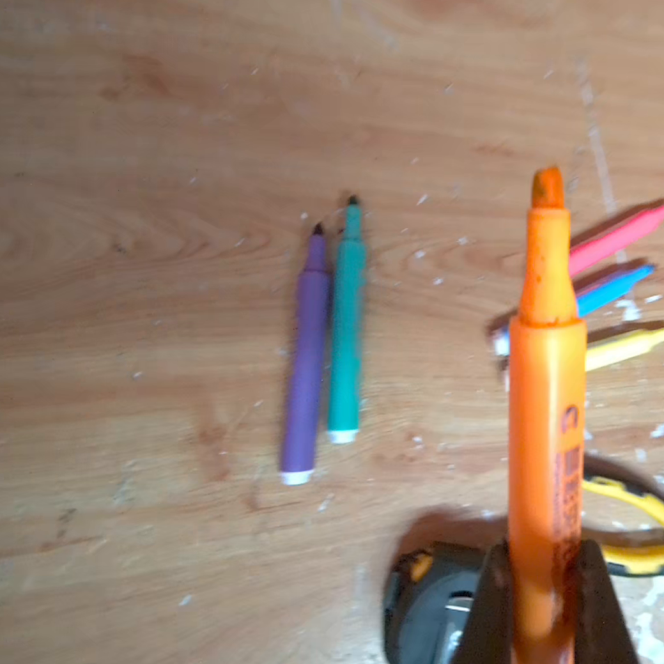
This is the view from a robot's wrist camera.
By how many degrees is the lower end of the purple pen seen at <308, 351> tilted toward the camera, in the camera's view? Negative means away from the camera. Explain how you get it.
Ends: lower <296, 484>; upper <319, 224>
Axis, upper to lower (right, down, forward): x=-0.07, y=0.99, z=-0.13
Result: 6

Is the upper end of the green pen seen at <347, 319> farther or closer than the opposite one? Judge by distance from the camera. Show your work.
Ends: upper <354, 195>; lower <341, 443>
Axis, lower to upper (right, down, forward): x=0.05, y=-0.99, z=0.16
Result: Farther

